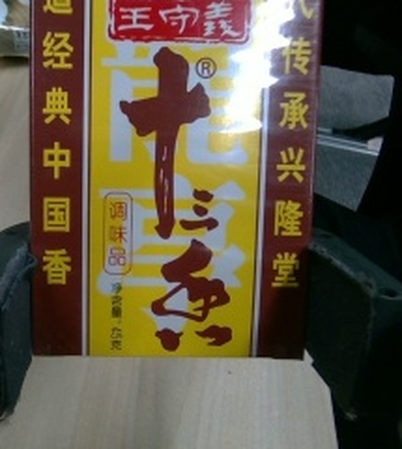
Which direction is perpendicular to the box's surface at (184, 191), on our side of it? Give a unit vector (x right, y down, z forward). x=0.18, y=0.09, z=-0.98
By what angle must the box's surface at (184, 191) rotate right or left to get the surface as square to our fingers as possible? 0°.
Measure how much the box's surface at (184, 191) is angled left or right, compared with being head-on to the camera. 8° right.
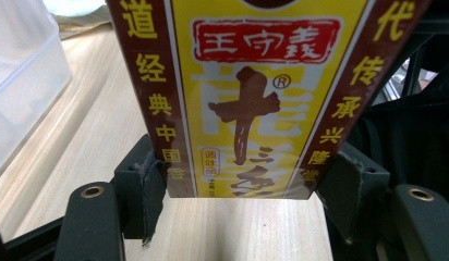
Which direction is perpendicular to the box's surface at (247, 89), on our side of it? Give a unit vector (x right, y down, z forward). x=-0.01, y=0.72, z=-0.70
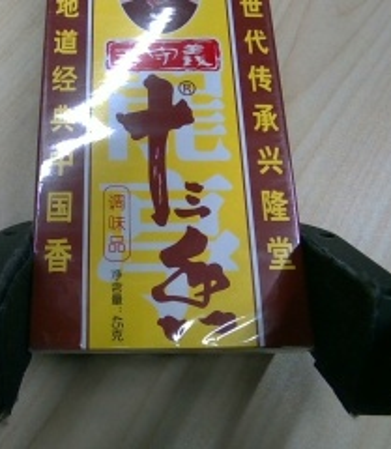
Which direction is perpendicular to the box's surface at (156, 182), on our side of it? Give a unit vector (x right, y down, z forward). x=0.15, y=-0.26, z=-0.95
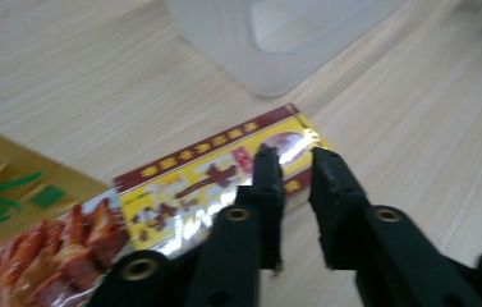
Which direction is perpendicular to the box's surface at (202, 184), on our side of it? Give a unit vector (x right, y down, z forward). x=-0.04, y=-0.51, z=-0.86
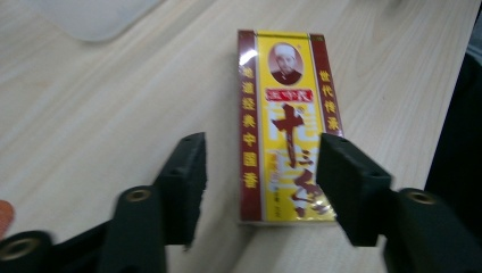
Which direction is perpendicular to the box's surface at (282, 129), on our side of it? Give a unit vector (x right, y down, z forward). x=0.07, y=-0.38, z=-0.92
